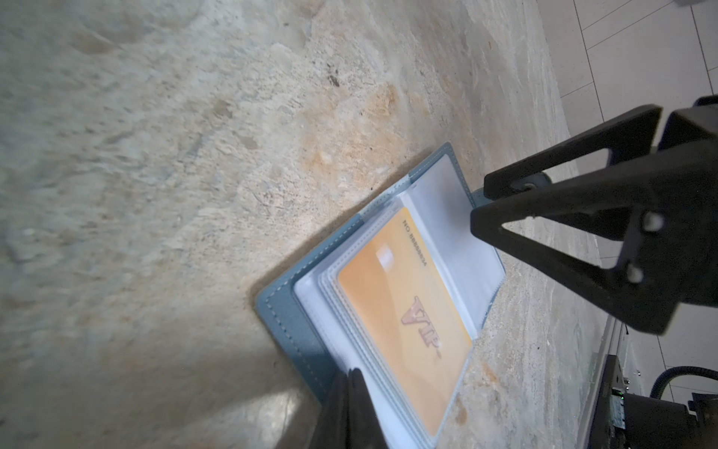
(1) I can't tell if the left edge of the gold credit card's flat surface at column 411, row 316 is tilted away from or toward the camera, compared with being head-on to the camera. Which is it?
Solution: Toward the camera
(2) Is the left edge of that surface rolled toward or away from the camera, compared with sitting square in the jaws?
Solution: Toward the camera
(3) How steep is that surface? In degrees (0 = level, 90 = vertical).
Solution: 2 degrees
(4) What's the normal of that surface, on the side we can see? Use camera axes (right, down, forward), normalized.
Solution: [0.65, -0.22, -0.73]
